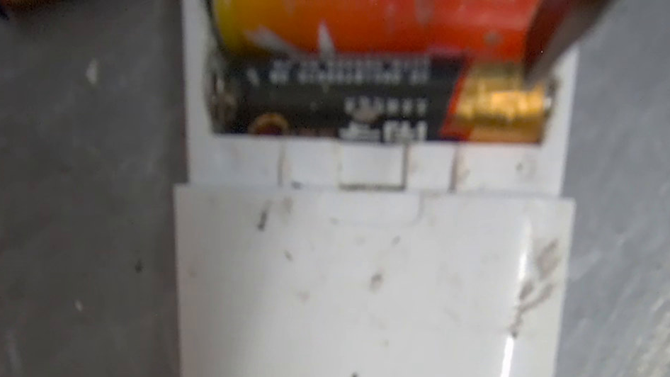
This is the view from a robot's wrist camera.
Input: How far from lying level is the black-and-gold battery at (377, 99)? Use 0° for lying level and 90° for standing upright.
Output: 2°
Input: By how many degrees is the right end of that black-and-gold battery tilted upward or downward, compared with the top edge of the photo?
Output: 2° down
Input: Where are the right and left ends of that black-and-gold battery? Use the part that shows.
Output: (551, 104) and (207, 94)
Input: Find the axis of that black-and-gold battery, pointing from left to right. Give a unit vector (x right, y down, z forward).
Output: (1.00, 0.02, -0.09)
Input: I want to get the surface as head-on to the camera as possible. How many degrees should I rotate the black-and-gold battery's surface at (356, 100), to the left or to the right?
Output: turn it 3° right
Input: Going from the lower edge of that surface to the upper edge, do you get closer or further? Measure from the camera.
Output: further
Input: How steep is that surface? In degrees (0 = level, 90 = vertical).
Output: 6°
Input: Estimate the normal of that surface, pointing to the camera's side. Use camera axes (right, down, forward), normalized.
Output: (-0.08, -0.29, -0.95)
